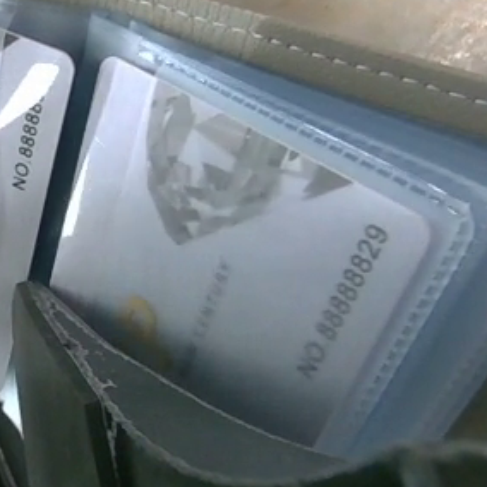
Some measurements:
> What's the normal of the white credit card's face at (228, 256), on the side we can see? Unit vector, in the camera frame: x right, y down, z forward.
(-0.30, 0.31, -0.90)
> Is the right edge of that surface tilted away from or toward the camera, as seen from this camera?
toward
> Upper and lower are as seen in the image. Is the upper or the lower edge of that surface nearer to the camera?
upper
